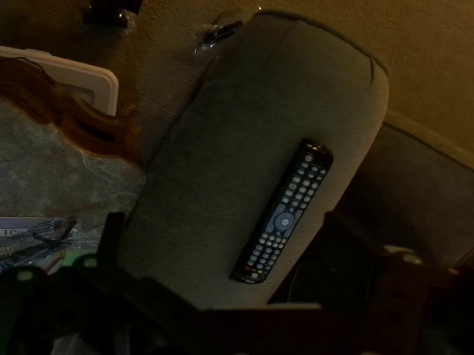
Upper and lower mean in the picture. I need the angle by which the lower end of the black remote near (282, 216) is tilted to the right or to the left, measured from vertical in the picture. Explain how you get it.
Ends: lower (242, 286); upper (322, 145)
Result: 29° to the left.
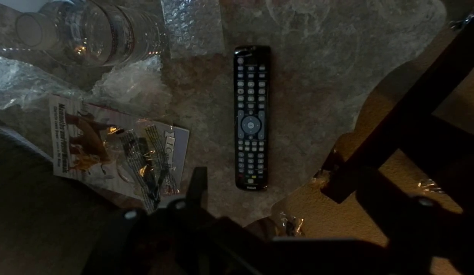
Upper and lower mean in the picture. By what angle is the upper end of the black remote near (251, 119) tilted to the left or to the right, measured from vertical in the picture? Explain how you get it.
Ends: upper (251, 45); lower (250, 190)
Result: 0°.
